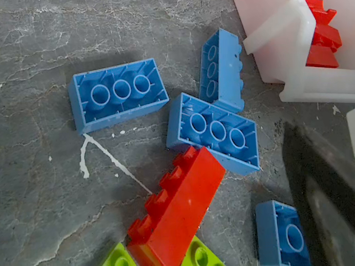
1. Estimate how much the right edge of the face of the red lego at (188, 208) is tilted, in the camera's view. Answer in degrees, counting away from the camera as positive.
29
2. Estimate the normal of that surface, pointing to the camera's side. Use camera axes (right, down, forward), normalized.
x=0.46, y=-0.27, z=-0.85
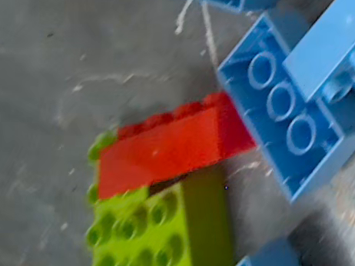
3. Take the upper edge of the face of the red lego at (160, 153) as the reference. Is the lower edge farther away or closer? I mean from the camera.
Farther away
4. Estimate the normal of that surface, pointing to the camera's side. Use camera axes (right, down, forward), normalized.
x=-0.79, y=0.10, z=-0.61
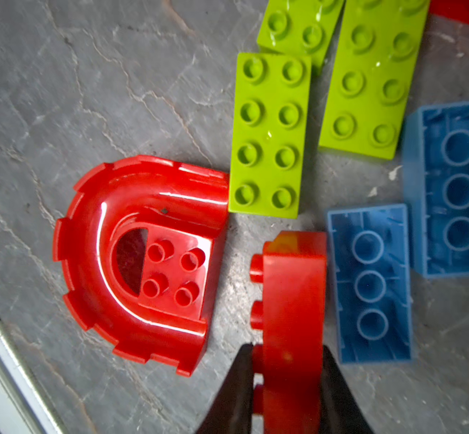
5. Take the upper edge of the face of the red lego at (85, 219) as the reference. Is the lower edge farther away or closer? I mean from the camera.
Farther away
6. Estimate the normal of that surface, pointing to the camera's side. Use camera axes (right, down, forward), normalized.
x=-0.26, y=0.14, z=-0.95
